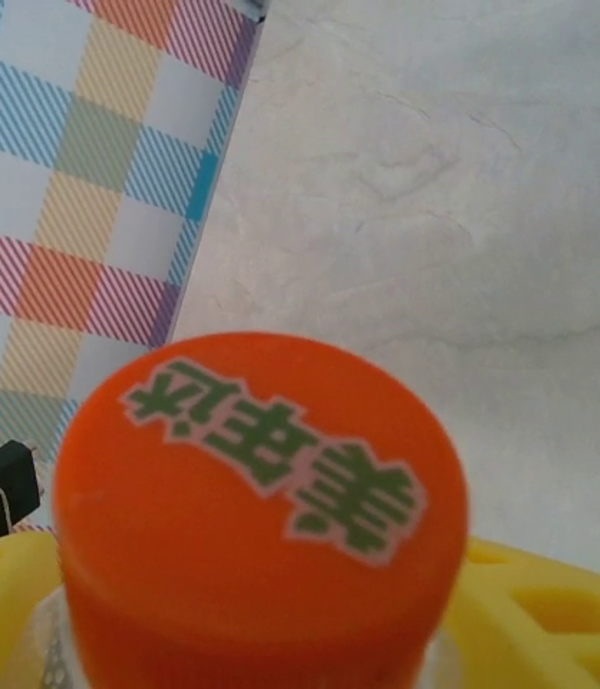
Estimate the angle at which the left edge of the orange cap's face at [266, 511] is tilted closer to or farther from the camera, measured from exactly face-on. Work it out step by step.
Normal (right, down, forward): x=0.09, y=-0.71, z=-0.70
Result: closer by 3 degrees
